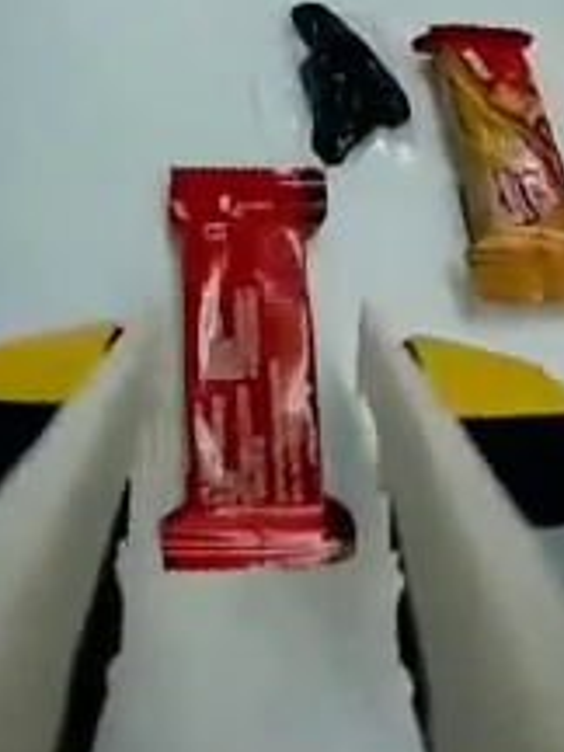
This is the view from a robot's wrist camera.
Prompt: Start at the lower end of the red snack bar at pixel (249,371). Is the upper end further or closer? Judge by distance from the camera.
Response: further

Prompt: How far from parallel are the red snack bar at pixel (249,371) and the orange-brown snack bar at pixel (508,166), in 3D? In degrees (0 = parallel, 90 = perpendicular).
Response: 4°

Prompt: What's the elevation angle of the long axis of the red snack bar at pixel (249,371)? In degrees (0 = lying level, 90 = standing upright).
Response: 2°

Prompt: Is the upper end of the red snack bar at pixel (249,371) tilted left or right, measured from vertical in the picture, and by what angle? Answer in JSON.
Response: {"direction": "left", "degrees": 4}

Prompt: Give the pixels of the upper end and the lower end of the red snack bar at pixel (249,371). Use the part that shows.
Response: (236,168) and (263,572)

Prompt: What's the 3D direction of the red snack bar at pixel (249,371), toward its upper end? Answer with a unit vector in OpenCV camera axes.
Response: x=-0.08, y=-0.95, z=0.30

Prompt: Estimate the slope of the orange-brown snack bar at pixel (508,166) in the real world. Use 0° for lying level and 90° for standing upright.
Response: 1°

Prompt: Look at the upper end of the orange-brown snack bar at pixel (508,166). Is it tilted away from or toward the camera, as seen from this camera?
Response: away

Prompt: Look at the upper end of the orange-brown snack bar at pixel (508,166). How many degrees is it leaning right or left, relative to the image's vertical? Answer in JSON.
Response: {"direction": "left", "degrees": 14}

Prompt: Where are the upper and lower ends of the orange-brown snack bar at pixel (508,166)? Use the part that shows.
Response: (467,16) and (543,316)

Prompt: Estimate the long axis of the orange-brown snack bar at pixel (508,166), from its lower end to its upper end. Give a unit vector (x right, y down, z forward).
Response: x=-0.01, y=-0.95, z=0.32

